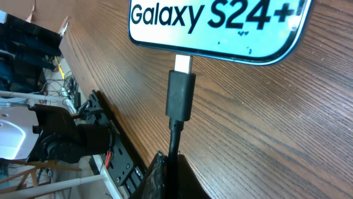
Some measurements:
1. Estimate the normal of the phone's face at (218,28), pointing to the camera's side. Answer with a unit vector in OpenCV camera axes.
(-0.61, 0.09, -0.78)
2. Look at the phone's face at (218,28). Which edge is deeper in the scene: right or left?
the left edge
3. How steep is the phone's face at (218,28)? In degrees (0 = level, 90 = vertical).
13 degrees
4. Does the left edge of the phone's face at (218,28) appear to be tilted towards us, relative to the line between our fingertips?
no
